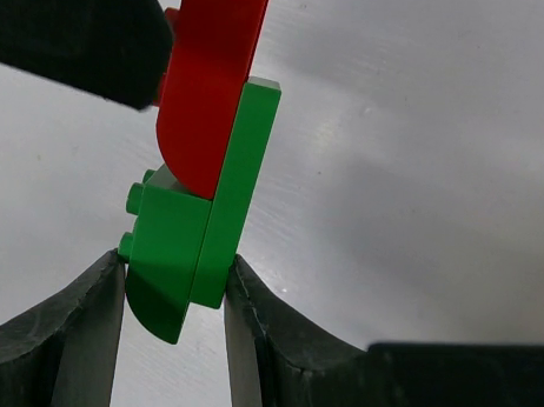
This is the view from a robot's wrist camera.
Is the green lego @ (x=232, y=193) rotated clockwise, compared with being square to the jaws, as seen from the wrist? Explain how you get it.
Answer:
Ends: upper (x=263, y=79); lower (x=202, y=305)
Axis, lower to upper (right, down, forward): x=0.27, y=-0.90, z=-0.35
Fingers: x=-0.10, y=-0.76, z=0.64
Result: Yep
